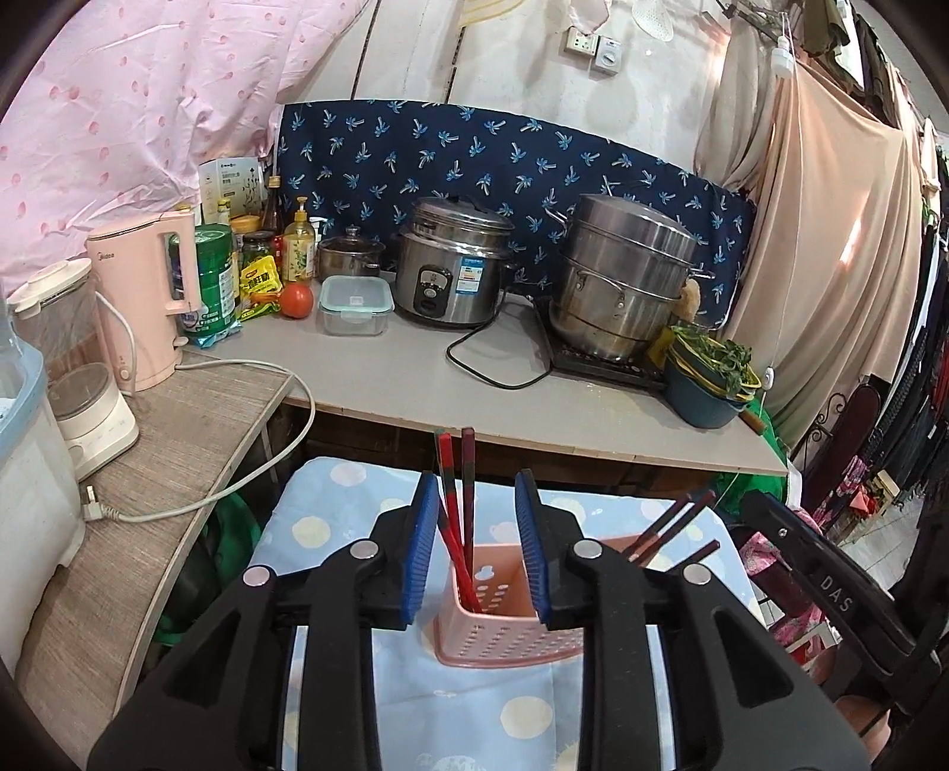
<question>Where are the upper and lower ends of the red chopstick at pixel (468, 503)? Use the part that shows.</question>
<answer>(468, 427) and (469, 578)</answer>
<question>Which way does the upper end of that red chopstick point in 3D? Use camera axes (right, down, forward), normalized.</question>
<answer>x=0.01, y=-0.93, z=-0.36</answer>
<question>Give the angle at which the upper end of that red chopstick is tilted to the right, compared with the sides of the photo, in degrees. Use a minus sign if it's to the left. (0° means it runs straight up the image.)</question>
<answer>0</answer>
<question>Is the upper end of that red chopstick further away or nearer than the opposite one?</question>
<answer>Nearer</answer>
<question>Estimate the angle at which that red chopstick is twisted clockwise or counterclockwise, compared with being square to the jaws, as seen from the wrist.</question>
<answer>0 deg</answer>
